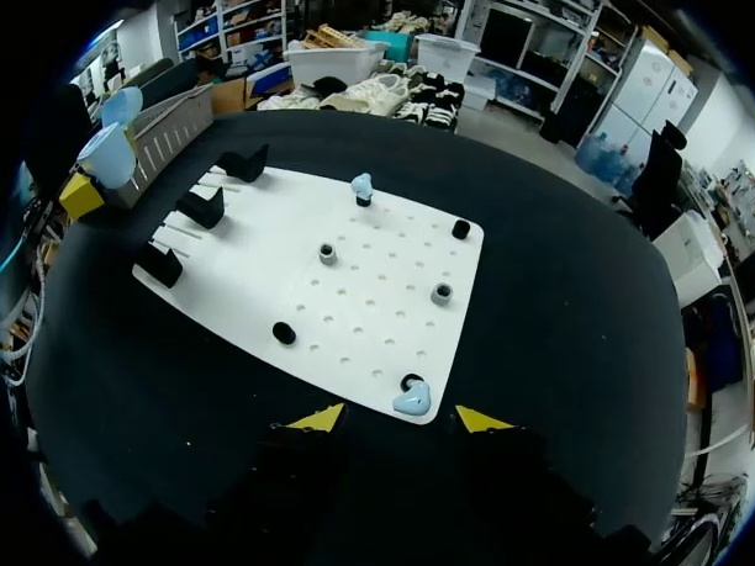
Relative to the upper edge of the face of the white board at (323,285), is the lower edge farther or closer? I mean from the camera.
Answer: Closer
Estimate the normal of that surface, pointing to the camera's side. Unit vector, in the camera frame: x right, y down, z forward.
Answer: x=0.04, y=-0.48, z=-0.87
